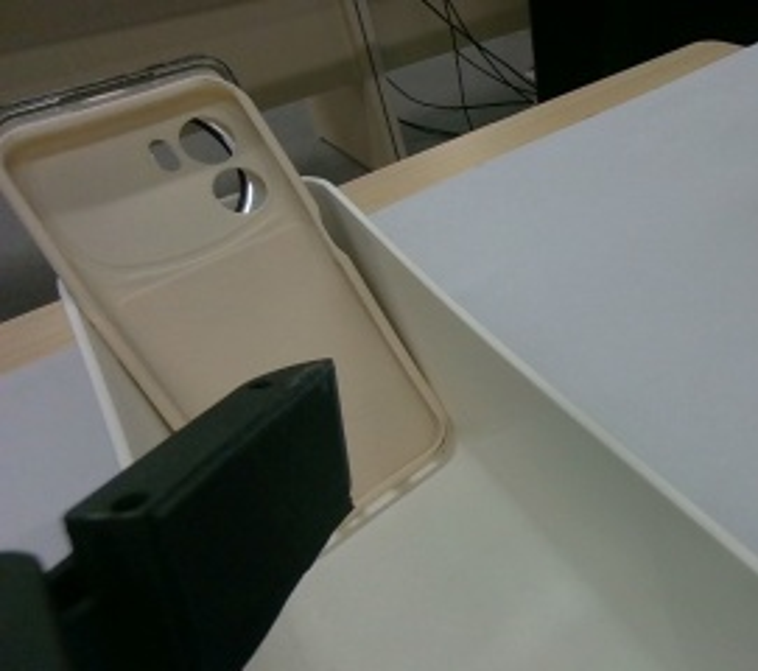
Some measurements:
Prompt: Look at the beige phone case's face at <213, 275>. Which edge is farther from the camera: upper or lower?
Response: upper

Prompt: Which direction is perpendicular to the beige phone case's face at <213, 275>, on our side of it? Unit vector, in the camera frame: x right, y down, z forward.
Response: (0.17, -0.07, -0.98)

